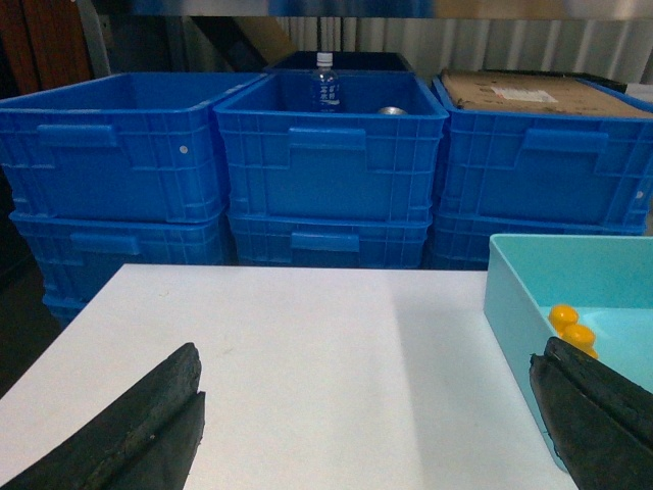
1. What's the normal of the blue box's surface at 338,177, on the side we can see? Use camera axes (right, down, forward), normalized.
(-0.10, 0.52, -0.85)
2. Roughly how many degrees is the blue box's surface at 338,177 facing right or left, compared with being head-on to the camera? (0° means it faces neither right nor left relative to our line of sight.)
5 degrees left
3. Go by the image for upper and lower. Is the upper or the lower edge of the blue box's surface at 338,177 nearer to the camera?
upper
